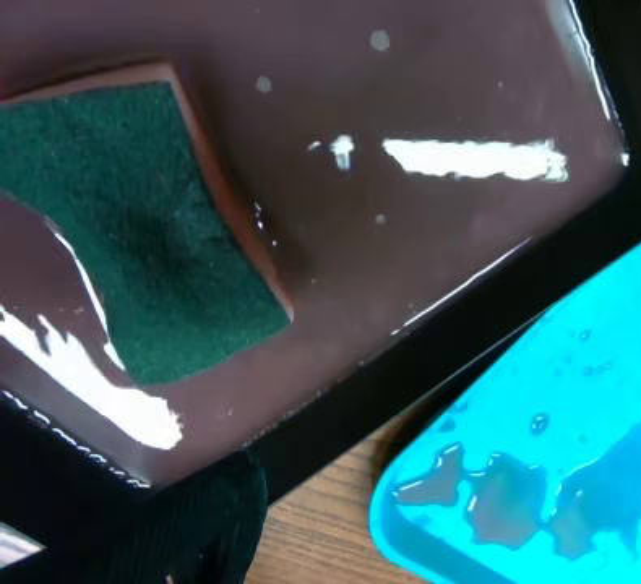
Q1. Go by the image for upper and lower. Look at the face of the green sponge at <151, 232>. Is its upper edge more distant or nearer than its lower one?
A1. nearer

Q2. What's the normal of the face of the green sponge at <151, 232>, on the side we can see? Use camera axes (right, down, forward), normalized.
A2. [0.08, 0.33, -0.94]

